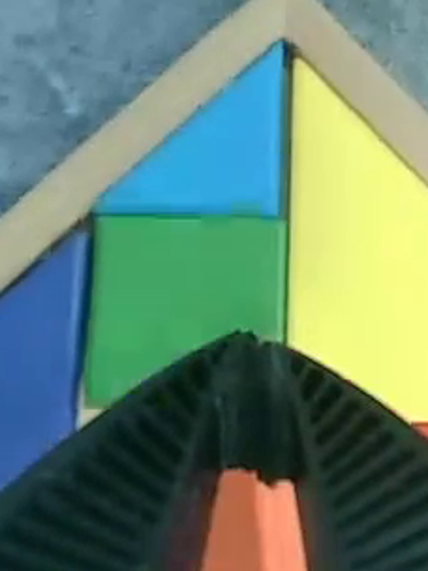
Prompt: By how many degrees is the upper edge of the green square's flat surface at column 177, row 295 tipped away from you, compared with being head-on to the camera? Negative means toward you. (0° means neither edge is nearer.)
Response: 1

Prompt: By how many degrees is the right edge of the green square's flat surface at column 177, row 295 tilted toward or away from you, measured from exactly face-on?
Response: 4 degrees toward me

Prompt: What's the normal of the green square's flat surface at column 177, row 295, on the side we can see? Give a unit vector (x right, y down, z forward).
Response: (-0.04, -0.04, -1.00)

